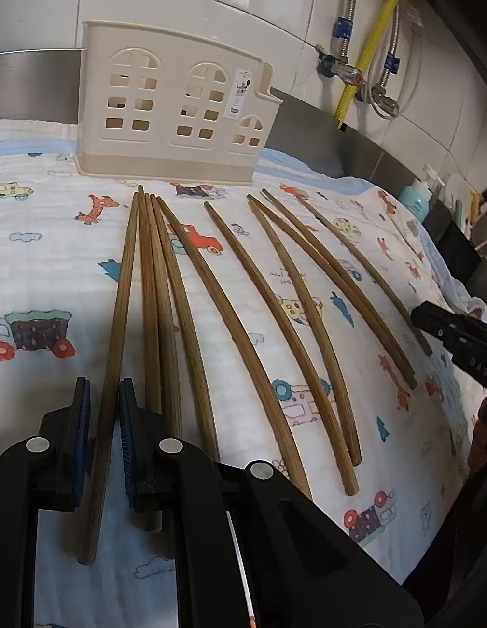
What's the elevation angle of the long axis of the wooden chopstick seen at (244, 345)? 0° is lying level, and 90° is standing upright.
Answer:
0°
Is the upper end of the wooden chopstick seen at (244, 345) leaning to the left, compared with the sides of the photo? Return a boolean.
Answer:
true
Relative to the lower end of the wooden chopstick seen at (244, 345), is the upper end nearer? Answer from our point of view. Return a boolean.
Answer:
false
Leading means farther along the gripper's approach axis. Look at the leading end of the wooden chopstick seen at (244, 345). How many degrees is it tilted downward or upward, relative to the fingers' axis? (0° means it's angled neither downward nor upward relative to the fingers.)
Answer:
39° upward
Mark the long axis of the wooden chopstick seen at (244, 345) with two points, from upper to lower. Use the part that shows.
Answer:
(157, 197) and (306, 502)
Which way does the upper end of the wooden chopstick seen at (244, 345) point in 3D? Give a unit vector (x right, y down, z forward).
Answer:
(-0.46, -0.79, 0.40)
